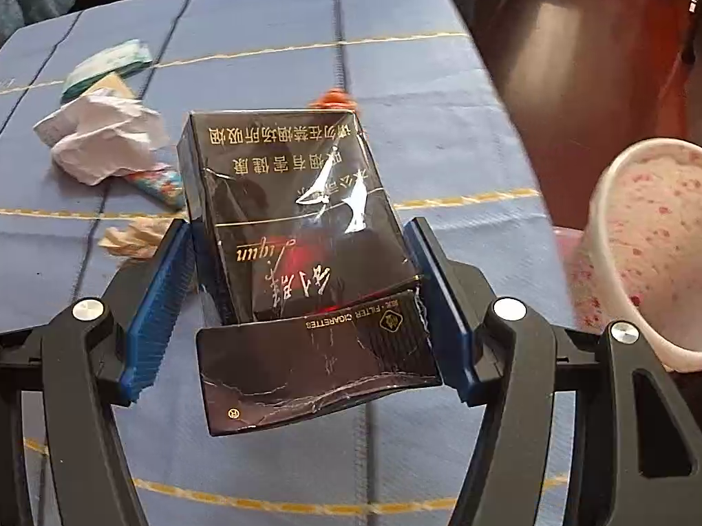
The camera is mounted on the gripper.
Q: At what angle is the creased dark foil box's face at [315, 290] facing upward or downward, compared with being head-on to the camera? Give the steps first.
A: Normal (right, down, forward): [0.21, -0.39, -0.90]
Result: 19° up
